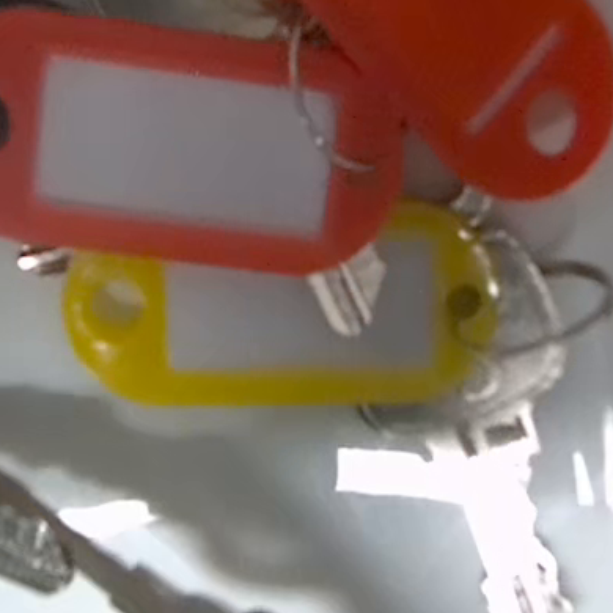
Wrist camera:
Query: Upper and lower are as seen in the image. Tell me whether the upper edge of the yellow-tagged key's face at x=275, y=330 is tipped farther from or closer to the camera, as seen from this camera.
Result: Closer.
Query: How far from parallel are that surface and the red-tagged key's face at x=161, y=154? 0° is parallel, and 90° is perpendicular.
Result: 4 degrees.
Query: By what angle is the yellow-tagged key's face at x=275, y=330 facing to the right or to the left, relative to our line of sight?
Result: 6 degrees right.
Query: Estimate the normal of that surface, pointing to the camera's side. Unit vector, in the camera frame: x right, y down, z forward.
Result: (0.12, 0.31, -0.94)
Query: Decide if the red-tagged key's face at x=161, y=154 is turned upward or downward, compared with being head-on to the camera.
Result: Down.
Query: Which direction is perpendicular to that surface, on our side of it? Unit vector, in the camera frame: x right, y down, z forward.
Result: (0.17, 0.27, -0.95)
